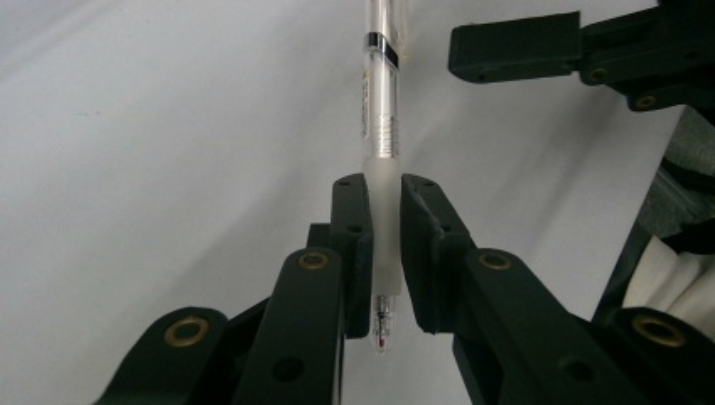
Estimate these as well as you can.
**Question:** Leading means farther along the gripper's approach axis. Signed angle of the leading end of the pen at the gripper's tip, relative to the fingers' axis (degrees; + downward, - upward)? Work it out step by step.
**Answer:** Ends: upper column 379, row 0; lower column 387, row 353
Axis, lower to upper (right, down, forward): [-0.02, -1.00, -0.01]
Fingers: [0.00, -0.30, 0.95]
Result: -73

